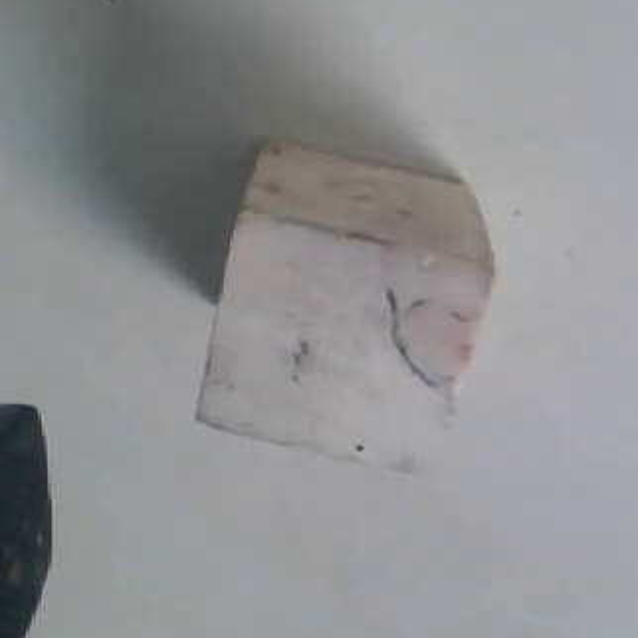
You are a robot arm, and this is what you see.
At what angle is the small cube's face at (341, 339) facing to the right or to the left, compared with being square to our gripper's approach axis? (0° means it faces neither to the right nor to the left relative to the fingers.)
To the left by 2°

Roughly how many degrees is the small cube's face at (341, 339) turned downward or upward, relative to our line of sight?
Downward by 27°

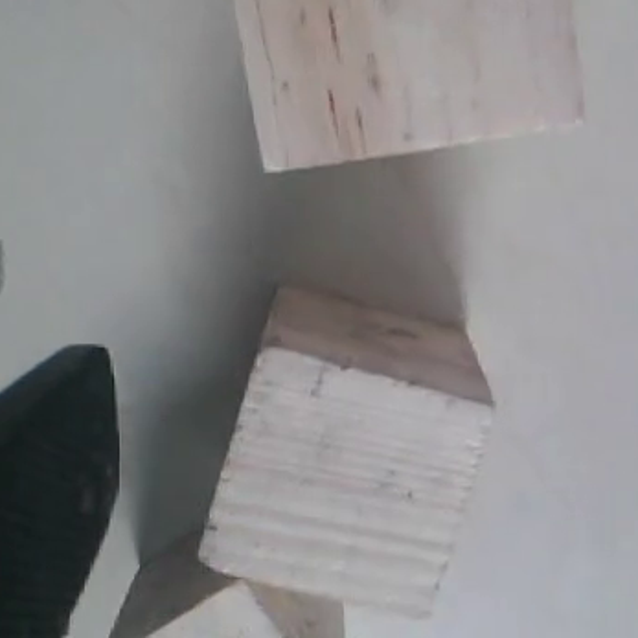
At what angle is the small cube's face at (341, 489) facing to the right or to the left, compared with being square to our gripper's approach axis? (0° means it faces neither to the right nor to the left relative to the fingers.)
To the right by 2°

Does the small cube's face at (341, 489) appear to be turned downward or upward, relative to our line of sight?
Downward

